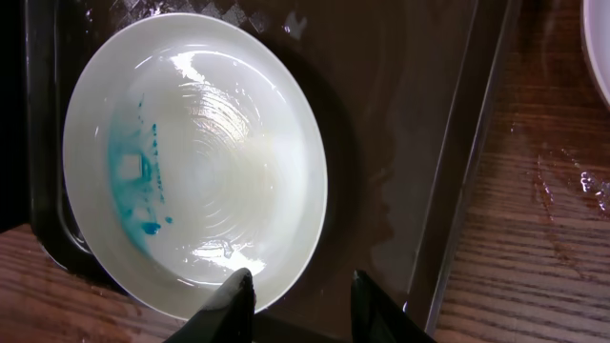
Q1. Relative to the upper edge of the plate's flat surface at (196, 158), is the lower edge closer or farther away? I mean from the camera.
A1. farther away

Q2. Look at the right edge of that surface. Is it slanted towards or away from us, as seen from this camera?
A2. towards

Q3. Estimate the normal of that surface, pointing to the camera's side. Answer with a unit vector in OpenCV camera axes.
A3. (-0.28, 0.15, -0.95)

